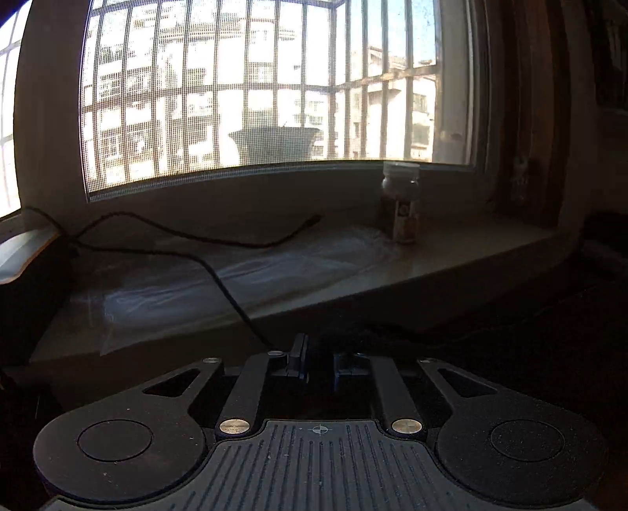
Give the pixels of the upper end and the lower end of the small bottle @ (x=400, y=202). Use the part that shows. (x=400, y=161) and (x=400, y=243)
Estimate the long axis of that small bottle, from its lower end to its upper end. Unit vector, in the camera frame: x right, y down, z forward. (0.00, -0.99, -0.15)
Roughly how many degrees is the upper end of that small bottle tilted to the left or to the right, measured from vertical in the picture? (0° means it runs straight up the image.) right by 1 deg
